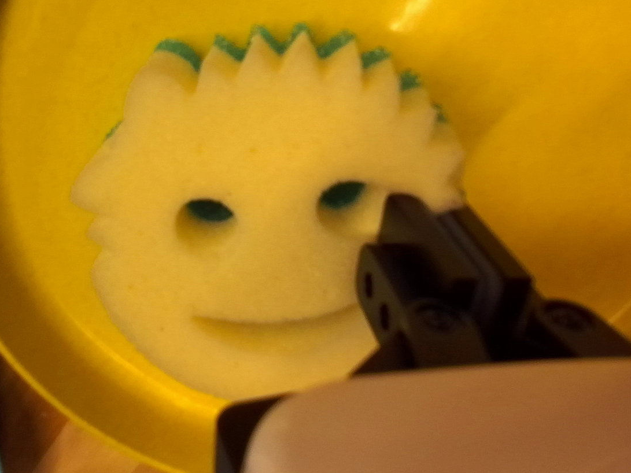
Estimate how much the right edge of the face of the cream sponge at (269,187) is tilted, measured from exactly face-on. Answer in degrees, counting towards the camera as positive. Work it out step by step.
Normal (right, down, forward): [0.10, 0.41, -0.91]
Result: -2
